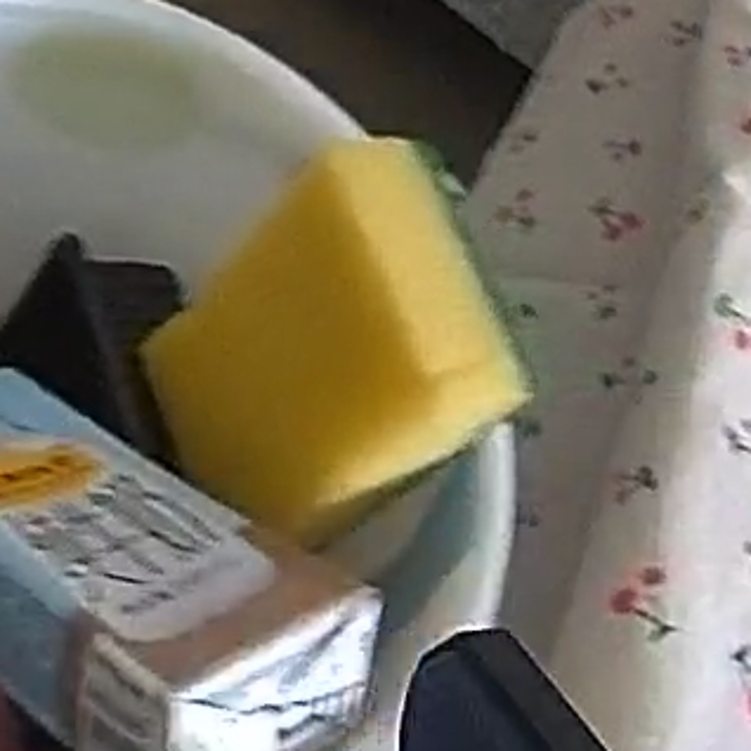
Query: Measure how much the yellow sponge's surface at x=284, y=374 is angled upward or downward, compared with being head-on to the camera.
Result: 8° downward
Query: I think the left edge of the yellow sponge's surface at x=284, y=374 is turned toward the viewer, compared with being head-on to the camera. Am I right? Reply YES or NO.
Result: NO
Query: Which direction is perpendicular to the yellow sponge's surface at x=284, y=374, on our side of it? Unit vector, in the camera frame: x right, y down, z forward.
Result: (-0.75, 0.09, -0.66)
